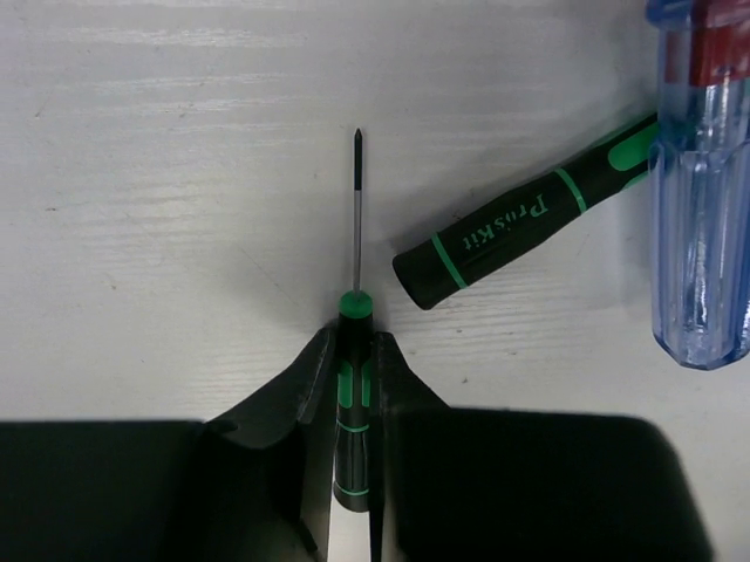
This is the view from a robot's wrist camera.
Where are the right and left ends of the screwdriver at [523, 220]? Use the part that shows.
[666, 132] and [406, 292]
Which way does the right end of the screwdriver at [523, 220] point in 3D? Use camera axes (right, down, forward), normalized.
[0.84, -0.53, -0.16]
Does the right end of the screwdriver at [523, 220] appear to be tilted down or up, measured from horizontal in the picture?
up
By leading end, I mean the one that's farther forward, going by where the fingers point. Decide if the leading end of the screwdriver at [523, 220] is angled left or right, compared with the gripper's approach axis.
right
